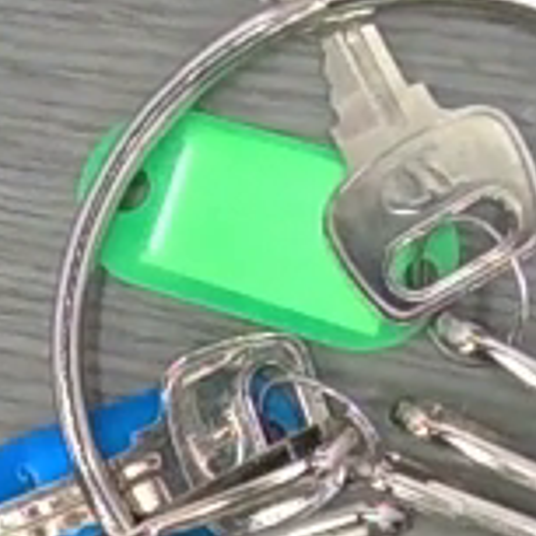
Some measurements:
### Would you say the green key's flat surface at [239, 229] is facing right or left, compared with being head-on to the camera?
Left.

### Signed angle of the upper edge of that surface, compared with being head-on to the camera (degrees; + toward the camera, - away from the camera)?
-10

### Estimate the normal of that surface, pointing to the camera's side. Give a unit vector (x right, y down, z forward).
x=-0.12, y=-0.15, z=-0.98

